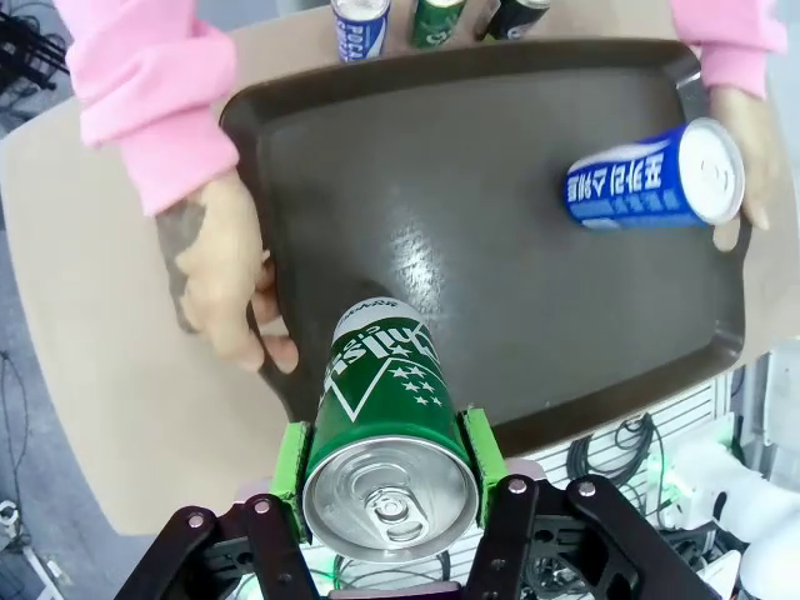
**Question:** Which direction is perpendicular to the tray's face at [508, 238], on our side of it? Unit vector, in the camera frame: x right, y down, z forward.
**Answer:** [0.10, 0.14, -0.98]

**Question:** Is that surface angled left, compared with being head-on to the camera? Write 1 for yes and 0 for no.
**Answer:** 0

